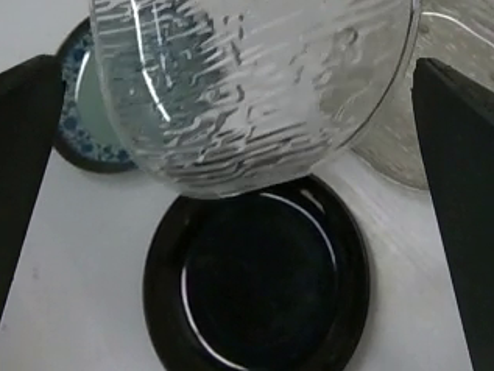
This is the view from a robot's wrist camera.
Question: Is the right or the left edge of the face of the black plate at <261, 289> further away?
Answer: the left edge

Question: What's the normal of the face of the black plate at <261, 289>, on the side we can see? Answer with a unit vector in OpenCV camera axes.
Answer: x=-0.31, y=-0.22, z=-0.92

